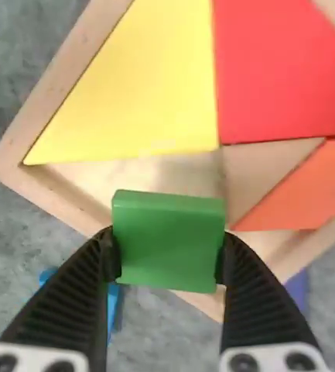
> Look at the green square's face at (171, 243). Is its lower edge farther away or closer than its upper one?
farther away
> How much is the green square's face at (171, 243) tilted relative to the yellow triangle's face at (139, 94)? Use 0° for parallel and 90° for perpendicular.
5°
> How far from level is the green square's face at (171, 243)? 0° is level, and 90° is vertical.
3°
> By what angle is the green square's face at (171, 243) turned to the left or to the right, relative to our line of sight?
7° left
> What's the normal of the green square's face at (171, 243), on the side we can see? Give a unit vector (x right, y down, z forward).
[-0.11, 0.45, -0.89]
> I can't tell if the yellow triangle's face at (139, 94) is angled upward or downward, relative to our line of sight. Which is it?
down
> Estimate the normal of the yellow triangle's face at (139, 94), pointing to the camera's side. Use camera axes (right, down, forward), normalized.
[-0.04, 0.41, -0.91]
